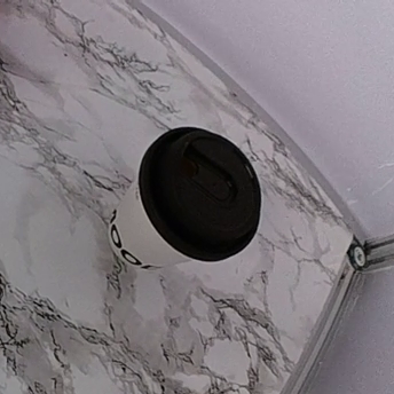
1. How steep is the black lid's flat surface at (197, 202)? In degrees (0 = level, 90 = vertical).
6°.
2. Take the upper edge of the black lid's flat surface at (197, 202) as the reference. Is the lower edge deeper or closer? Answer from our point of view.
Closer.
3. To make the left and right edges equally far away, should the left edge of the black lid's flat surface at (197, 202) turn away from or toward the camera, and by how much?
Turn it away from the camera by 27°.
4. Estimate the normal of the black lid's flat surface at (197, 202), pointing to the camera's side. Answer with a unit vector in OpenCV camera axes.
x=0.43, y=-0.33, z=-0.84
